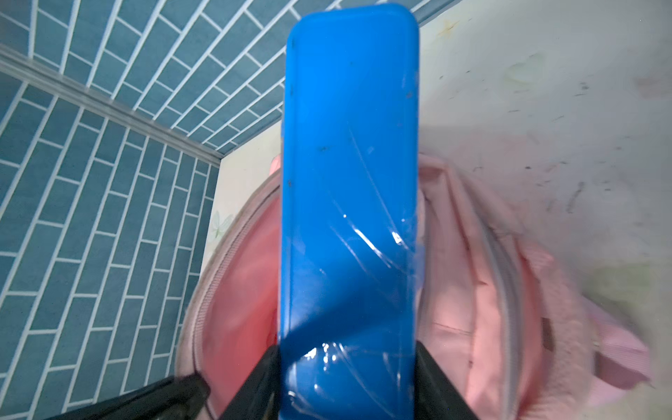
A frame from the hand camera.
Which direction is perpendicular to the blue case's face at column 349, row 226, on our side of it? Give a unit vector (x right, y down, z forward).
(-0.12, -0.08, -0.99)
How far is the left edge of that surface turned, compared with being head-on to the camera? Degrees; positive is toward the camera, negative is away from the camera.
-4
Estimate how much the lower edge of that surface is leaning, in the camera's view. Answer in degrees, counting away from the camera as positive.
-1
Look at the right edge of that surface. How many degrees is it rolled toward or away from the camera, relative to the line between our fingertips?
6 deg toward.
